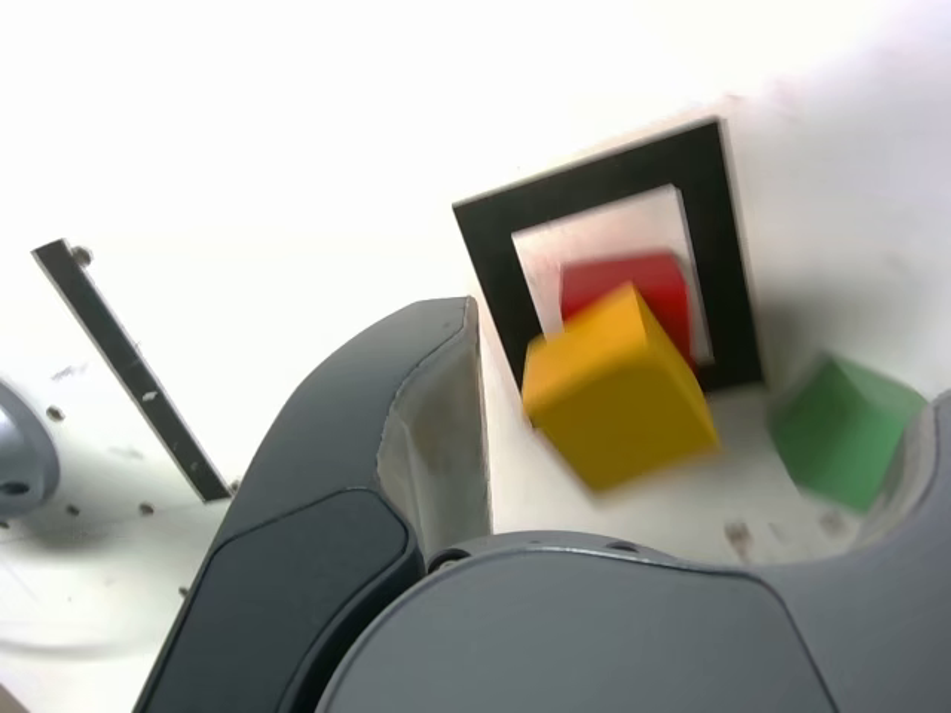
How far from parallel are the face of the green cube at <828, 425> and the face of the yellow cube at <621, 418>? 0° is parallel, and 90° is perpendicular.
90 degrees
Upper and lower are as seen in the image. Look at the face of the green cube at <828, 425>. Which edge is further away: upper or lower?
The upper edge
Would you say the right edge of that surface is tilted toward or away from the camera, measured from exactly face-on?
Toward the camera
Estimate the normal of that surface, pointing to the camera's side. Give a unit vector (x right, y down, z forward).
x=-0.92, y=-0.39, z=-0.05
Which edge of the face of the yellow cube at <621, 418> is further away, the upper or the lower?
The lower edge
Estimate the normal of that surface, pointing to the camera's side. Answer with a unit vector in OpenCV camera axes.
x=-0.14, y=0.44, z=-0.89
